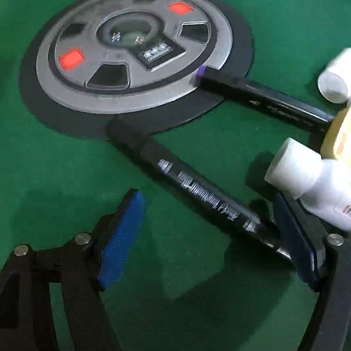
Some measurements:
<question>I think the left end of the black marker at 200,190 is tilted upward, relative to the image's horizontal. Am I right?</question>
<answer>yes</answer>
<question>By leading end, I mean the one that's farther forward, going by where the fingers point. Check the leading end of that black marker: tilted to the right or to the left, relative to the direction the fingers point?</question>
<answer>left</answer>
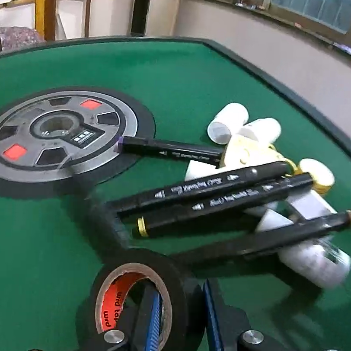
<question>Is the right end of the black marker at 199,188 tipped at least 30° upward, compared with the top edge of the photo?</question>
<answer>no</answer>
